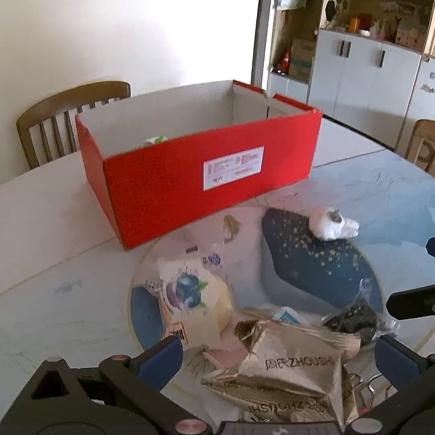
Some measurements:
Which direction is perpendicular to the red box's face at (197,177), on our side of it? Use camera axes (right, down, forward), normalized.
x=0.53, y=0.55, z=-0.65

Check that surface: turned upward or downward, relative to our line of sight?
down

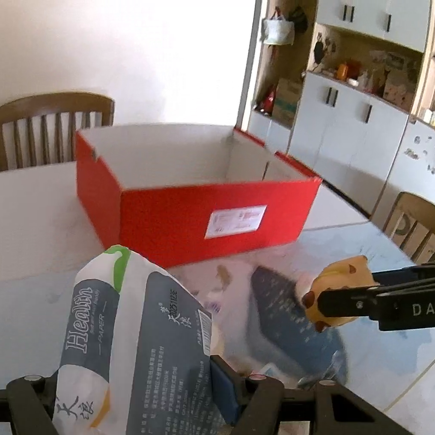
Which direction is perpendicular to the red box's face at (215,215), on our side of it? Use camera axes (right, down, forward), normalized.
x=0.51, y=0.58, z=-0.64

